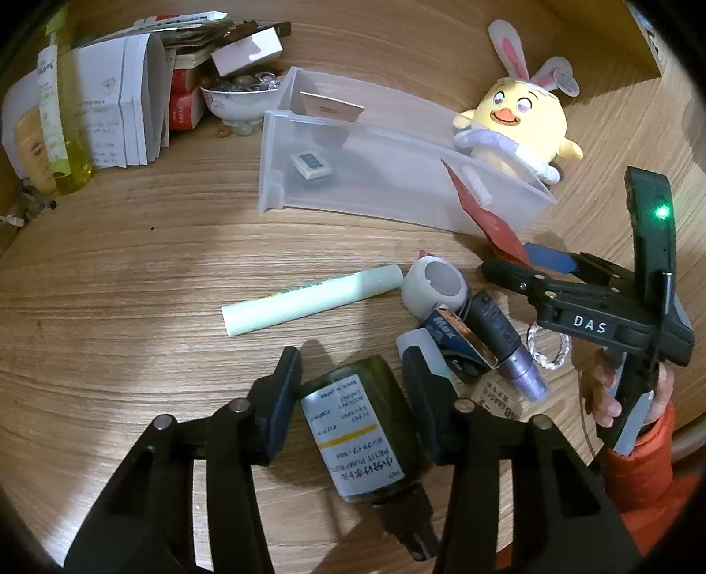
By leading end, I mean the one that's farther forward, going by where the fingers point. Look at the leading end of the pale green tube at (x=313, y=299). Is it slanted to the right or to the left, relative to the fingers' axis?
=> right
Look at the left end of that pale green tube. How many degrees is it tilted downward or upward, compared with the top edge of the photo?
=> down by 16°
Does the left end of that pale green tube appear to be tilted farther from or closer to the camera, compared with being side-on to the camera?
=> closer
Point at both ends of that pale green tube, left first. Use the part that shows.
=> (x=224, y=325) and (x=402, y=273)
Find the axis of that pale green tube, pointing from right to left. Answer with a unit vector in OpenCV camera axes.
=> (-0.85, 0.25, -0.46)
